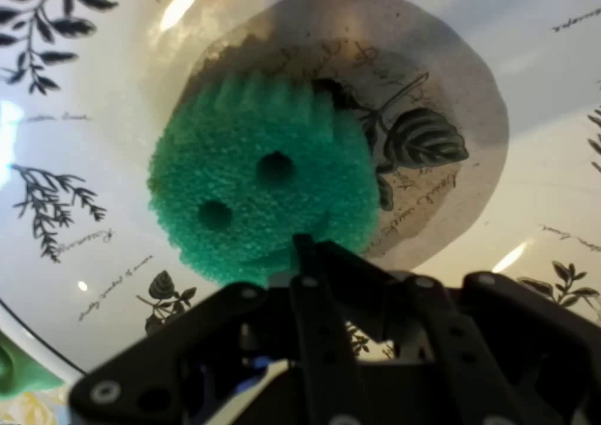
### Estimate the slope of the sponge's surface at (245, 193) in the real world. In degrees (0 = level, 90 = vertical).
7 deg

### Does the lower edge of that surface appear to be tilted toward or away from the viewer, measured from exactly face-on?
away

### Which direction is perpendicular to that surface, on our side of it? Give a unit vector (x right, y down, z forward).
[0.00, 0.44, -0.90]

